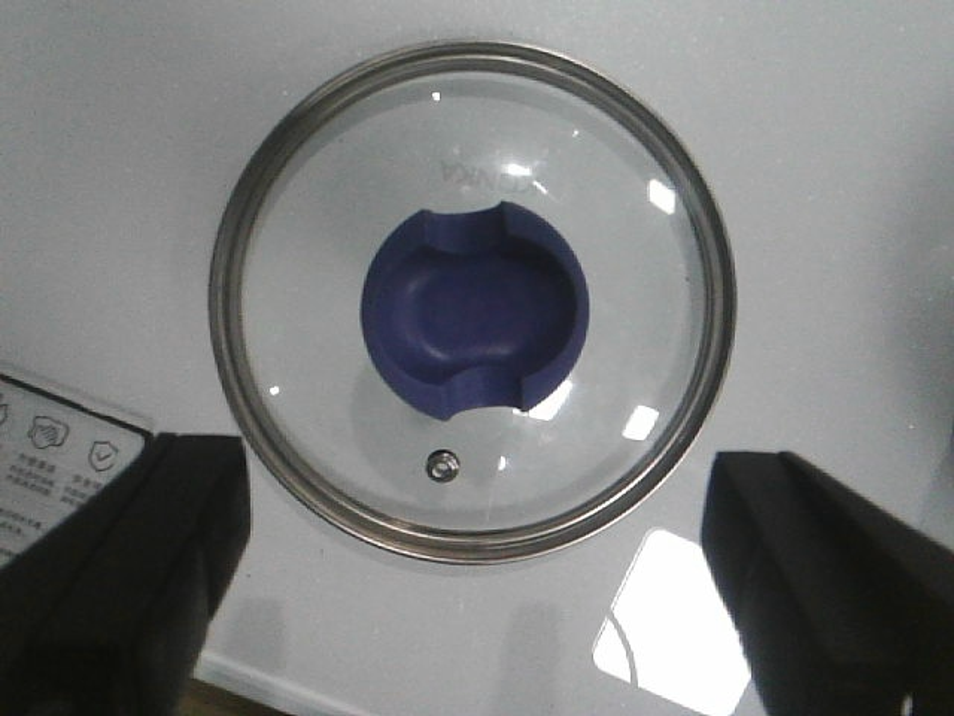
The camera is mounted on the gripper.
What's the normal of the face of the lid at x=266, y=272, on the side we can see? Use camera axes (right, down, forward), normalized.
[-0.01, 0.09, -1.00]

